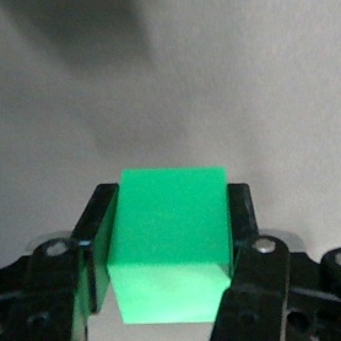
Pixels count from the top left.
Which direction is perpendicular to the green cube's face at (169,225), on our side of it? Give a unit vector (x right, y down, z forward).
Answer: [-0.11, -0.63, -0.77]
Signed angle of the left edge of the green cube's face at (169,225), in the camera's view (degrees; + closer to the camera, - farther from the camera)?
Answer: -8
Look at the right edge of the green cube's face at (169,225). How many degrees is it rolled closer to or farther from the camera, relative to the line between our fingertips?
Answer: 2 degrees closer
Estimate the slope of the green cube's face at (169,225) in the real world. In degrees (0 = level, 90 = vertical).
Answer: 86 degrees
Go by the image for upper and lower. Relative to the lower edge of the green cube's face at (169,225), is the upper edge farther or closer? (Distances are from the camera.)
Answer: farther
